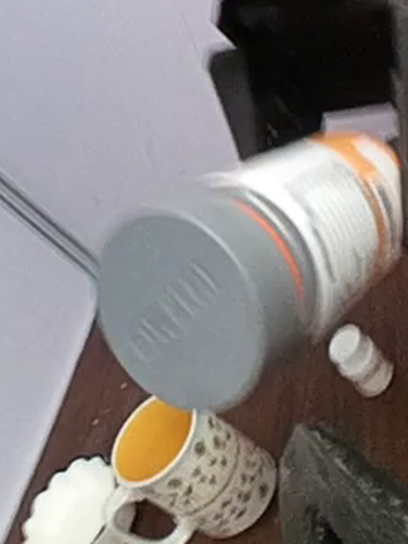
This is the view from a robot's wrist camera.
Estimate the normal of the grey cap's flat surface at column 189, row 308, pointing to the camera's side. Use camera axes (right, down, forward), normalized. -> [-0.57, 0.35, -0.75]
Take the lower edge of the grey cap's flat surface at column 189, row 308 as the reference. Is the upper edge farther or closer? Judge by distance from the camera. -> Closer
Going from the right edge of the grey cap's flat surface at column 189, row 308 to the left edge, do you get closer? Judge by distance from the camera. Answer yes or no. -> No
